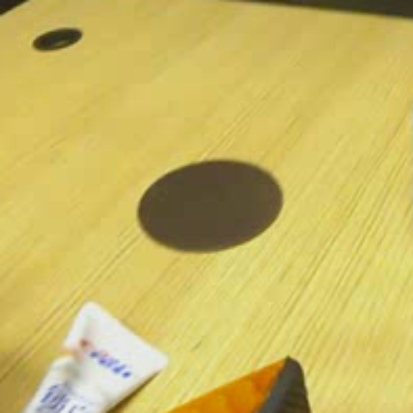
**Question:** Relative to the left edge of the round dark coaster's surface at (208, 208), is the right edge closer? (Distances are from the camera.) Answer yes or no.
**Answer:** Yes.

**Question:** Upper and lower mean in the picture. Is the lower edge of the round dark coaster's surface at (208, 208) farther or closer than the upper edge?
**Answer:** Closer.

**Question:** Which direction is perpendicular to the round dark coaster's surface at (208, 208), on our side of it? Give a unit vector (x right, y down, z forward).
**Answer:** (-0.19, -0.75, -0.64)

